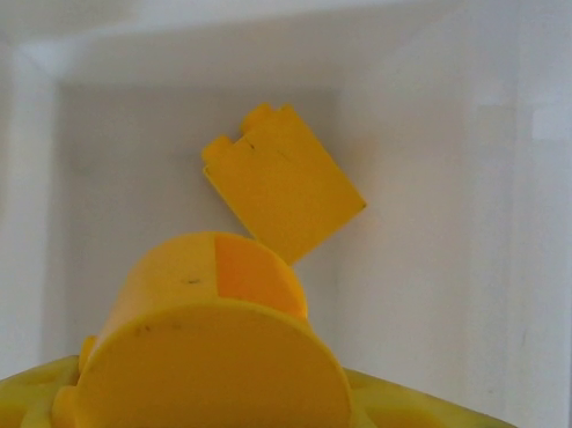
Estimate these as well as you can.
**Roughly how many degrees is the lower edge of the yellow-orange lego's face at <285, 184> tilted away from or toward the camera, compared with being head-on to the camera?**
0°

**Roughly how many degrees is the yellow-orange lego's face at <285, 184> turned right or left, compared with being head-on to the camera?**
7° right

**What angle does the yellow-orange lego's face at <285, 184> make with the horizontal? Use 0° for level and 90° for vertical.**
4°

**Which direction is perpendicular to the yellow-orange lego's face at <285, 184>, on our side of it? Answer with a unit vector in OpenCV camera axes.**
x=0.12, y=0.07, z=-0.99

